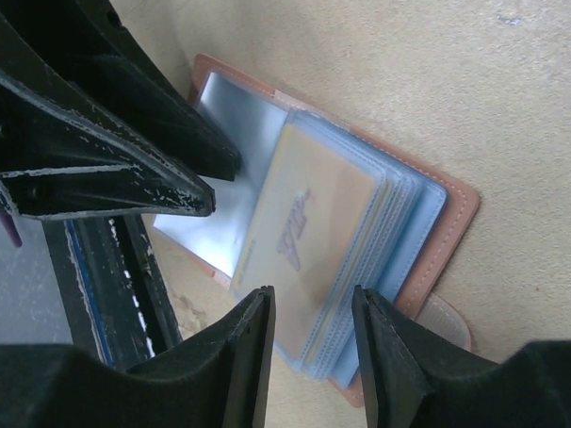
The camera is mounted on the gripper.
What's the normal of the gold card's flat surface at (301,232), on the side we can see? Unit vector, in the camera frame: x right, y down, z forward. [-0.72, 0.07, -0.69]
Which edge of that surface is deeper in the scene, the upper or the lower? The lower edge
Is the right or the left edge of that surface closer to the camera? The right edge
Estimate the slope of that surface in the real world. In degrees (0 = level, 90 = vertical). 5 deg
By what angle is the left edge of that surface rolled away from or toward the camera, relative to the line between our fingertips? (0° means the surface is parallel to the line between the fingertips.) 42 deg away from the camera
